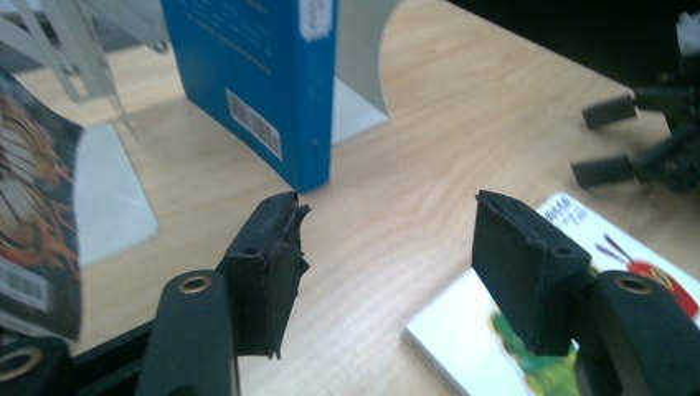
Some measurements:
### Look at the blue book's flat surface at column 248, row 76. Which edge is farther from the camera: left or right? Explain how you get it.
Normal (right, down, forward): (-0.71, 0.50, -0.51)
Result: left

